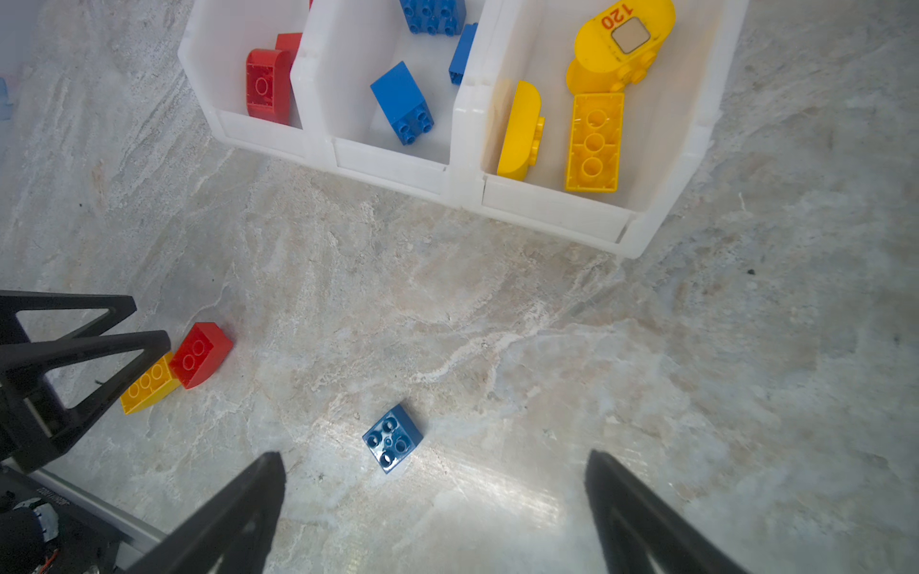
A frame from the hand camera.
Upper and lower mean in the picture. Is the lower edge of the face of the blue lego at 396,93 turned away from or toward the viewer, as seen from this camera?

Toward the viewer

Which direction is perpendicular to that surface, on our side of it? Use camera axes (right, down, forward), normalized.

[-0.17, -0.09, -0.98]

